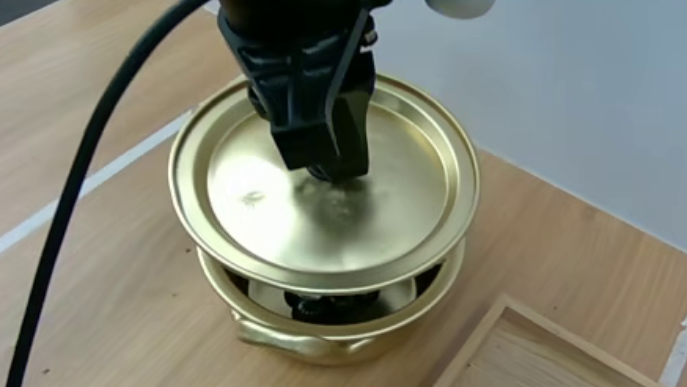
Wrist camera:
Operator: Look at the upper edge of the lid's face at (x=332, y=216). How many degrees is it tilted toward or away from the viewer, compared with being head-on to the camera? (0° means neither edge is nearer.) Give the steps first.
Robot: Normal (right, down, forward): x=0.06, y=-0.64, z=-0.77
Result: away by 38 degrees
